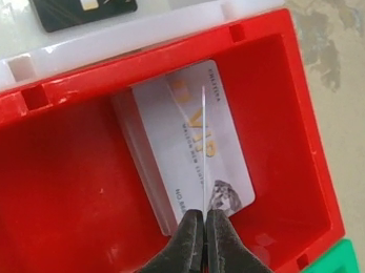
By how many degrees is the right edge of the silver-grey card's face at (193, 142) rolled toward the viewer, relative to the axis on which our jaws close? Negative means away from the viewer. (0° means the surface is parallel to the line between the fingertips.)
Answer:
-33
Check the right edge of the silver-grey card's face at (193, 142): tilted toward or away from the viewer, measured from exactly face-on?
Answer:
Away.
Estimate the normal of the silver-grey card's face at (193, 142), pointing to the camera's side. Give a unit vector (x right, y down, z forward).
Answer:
x=0.49, y=-0.02, z=-0.87
